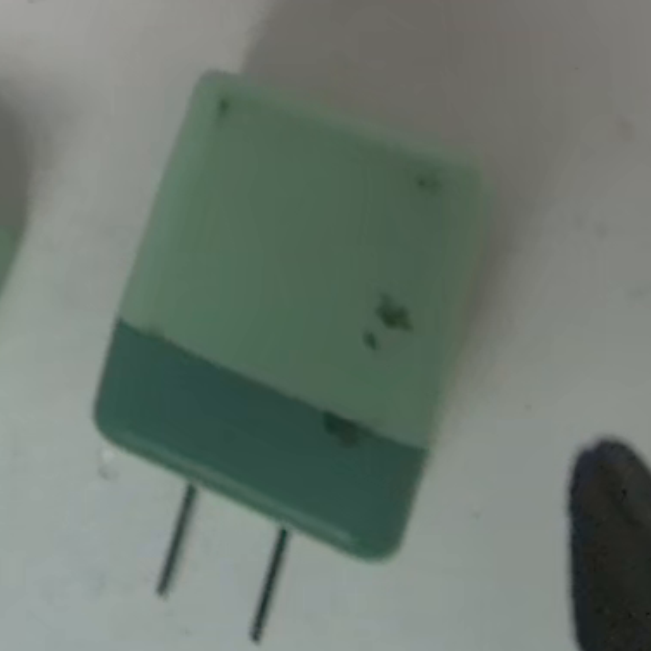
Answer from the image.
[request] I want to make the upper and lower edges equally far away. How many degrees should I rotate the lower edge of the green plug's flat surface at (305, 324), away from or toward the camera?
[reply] Turn it toward the camera by 5°
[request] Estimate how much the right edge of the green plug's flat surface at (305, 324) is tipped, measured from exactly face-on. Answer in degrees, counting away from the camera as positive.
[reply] -8
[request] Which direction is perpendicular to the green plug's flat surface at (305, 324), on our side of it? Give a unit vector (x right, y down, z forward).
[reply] x=-0.12, y=0.08, z=-0.99
